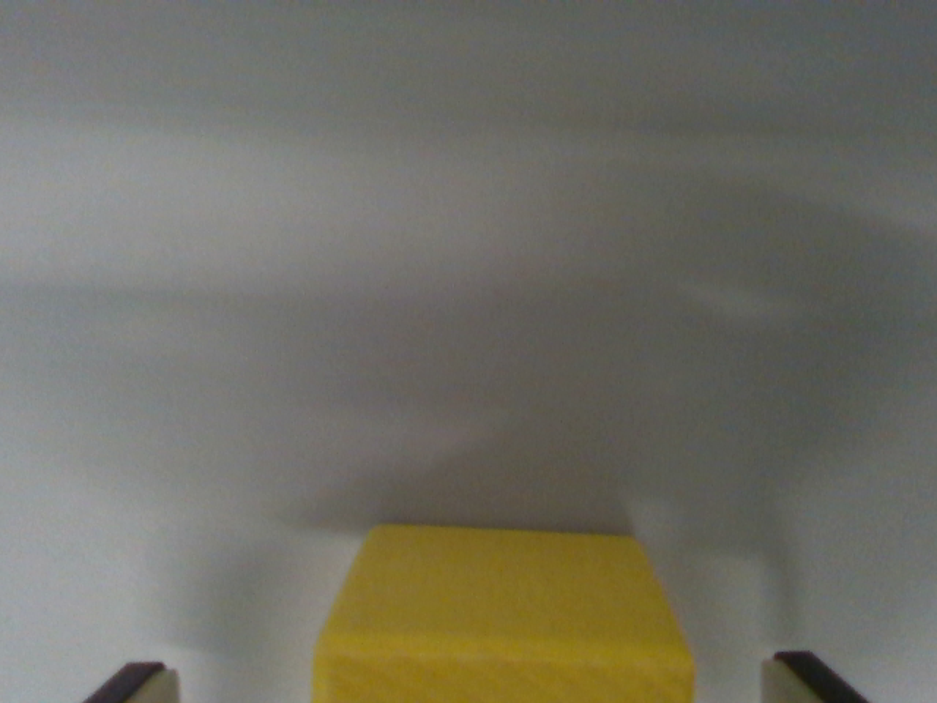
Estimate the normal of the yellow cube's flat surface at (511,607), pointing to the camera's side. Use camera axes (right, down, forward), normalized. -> x=0.04, y=-0.99, z=-0.13
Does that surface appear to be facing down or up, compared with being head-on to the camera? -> up
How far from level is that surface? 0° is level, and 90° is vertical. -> 89 degrees
